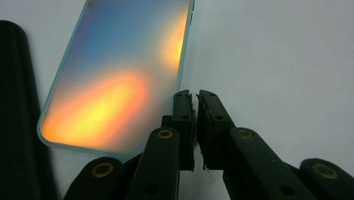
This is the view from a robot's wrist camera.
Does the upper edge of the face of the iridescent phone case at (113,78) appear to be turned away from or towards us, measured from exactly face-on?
away from us
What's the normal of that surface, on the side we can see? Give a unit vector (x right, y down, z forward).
(0.03, -0.30, -0.95)
